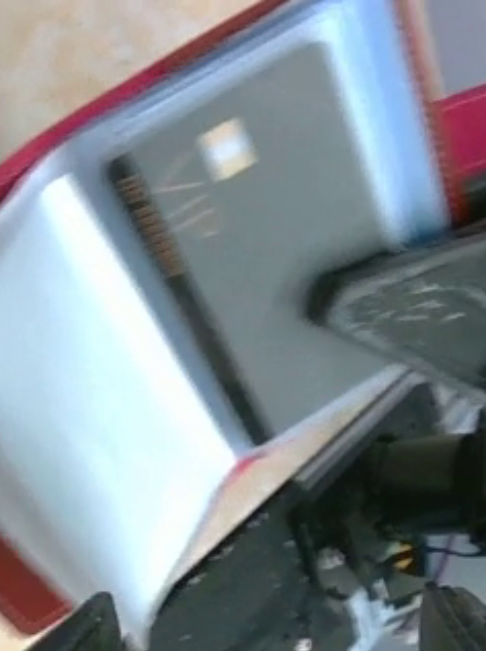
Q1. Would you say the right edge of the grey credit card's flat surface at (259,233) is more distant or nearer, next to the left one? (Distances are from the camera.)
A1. more distant

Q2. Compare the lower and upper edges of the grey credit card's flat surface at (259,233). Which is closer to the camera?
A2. upper

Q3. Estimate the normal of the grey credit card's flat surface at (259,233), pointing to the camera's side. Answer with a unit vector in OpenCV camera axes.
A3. (0.31, 0.41, -0.86)

